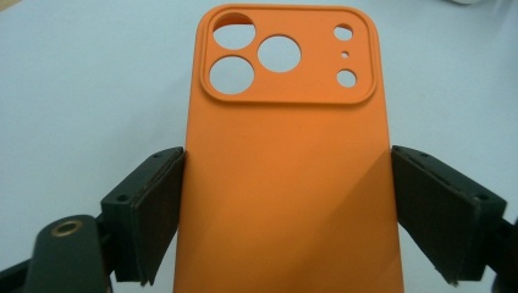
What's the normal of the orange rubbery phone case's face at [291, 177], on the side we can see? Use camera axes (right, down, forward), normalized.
[0.00, -0.25, -0.97]
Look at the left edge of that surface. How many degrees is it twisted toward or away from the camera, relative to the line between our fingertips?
0 degrees.
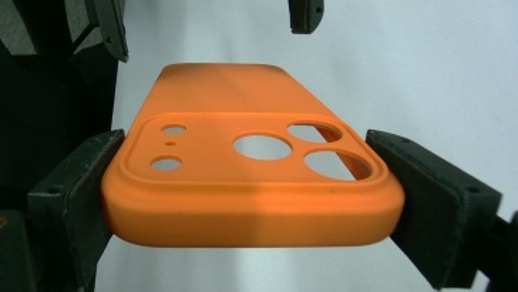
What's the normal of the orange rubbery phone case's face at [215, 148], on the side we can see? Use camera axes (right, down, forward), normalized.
[0.09, -0.86, -0.51]
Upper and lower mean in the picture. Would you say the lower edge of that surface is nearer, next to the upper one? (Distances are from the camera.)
Yes.
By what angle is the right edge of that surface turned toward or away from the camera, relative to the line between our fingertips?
Away by 1 degree.
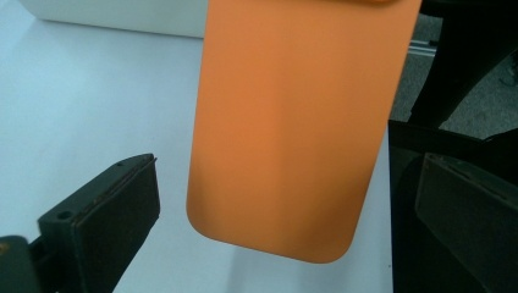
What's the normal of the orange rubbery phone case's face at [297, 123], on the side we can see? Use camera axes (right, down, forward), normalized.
[-0.12, 0.21, -0.97]
